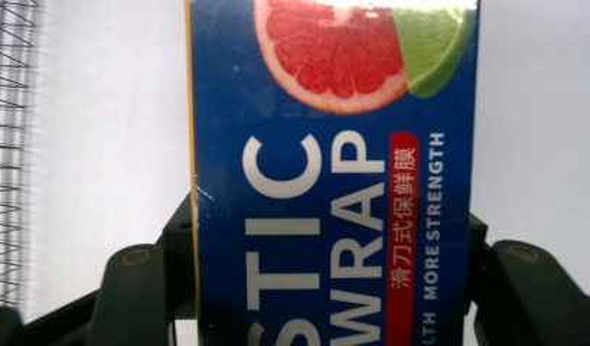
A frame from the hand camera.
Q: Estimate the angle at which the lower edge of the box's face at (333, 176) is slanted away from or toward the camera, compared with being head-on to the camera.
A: Away from the camera by 7 deg.
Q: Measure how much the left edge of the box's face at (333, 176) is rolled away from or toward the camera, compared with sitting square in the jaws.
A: 0 deg.
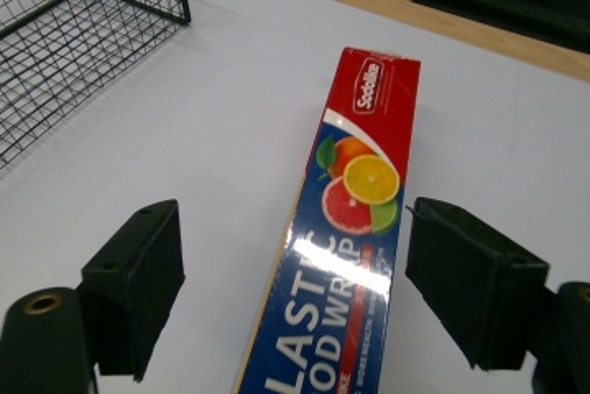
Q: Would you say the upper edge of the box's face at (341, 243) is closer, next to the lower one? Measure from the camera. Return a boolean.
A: False
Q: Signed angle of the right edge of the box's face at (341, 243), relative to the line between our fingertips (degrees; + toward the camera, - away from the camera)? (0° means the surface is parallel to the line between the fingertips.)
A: 0
